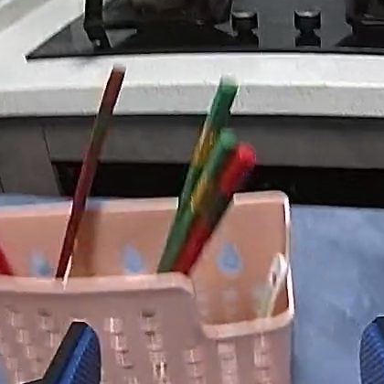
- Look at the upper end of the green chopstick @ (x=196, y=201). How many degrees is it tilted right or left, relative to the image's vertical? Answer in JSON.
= {"direction": "right", "degrees": 28}
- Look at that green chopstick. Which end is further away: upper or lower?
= Lower
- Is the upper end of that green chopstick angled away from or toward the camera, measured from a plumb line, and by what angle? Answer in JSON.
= {"direction": "toward", "degrees": 12}
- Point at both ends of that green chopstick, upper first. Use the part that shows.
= (x=232, y=130) and (x=159, y=272)
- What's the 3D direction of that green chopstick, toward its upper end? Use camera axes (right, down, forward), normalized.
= [0.35, -0.68, -0.64]
